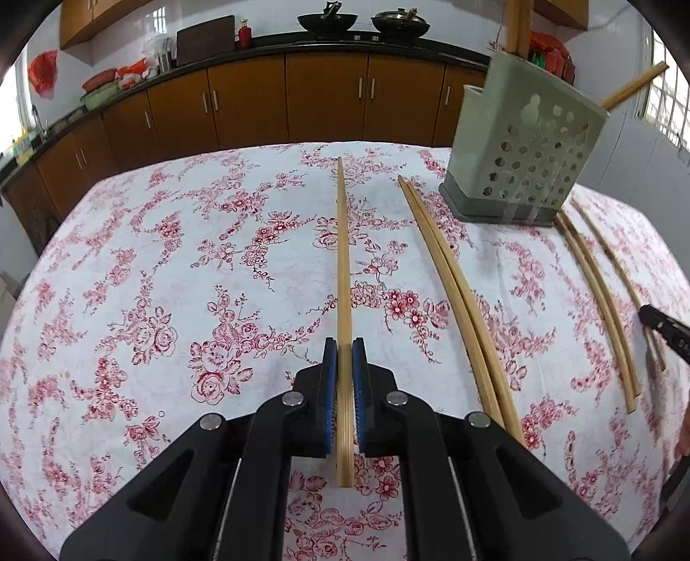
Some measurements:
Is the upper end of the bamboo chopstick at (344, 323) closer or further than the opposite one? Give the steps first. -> Ends: upper (342, 157); lower (346, 487)
Axis, lower to upper (right, down, forward): x=-0.01, y=-0.77, z=0.63
Result: further
